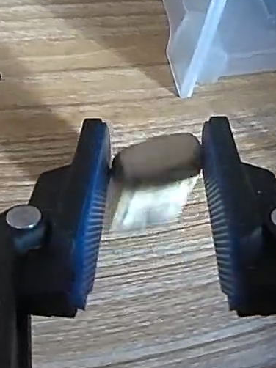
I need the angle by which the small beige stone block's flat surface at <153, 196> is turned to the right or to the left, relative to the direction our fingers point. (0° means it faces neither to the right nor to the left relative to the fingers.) 10 degrees right.
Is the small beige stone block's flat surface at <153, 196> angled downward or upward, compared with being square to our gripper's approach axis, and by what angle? 20 degrees down.
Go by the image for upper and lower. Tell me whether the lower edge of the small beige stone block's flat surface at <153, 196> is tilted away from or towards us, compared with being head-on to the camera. Away.
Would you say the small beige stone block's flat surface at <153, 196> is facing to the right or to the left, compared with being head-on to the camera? Right.
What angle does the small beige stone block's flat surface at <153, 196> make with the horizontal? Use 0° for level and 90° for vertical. 77 degrees.
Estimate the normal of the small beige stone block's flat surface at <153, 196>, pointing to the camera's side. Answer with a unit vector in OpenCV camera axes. (0.15, 0.82, -0.56)
